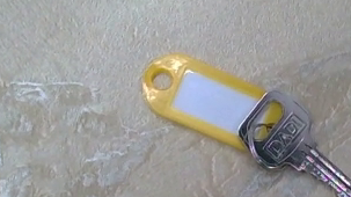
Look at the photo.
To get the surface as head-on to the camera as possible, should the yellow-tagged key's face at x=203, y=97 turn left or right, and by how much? Turn it left by 3 degrees.
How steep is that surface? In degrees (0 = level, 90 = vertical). 2 degrees.
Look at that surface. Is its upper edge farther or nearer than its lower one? Farther.
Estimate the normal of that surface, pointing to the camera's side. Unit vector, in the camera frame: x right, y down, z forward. (-0.01, -0.28, -0.96)
